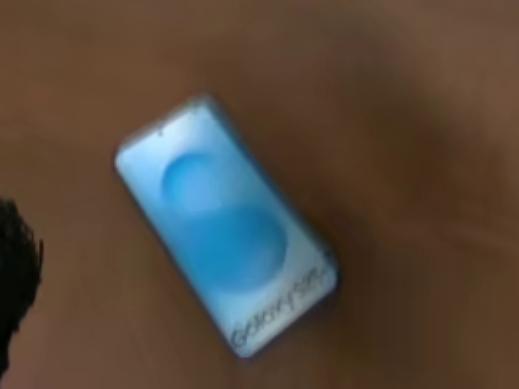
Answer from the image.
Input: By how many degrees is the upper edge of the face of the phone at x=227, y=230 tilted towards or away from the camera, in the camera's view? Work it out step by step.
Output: Normal (right, down, forward): [-0.04, -0.40, -0.92]
Result: Away by 21°
